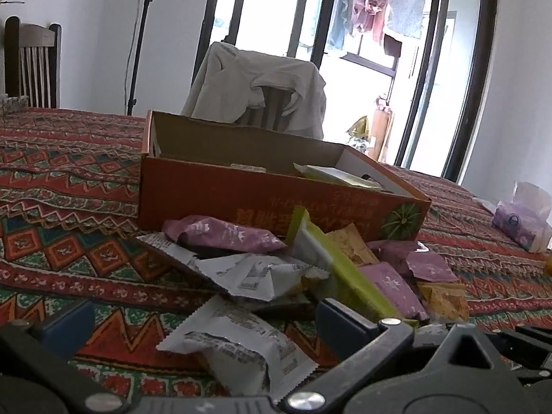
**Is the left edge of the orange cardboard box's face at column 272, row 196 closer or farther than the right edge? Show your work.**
Normal (right, down, forward): [0.29, 0.47, -0.83]
Result: Closer

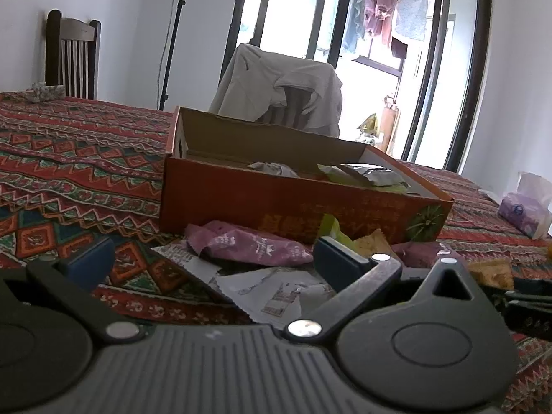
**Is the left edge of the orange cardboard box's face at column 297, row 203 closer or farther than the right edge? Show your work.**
Normal (right, down, forward): [0.23, 0.51, -0.83]
Result: Closer

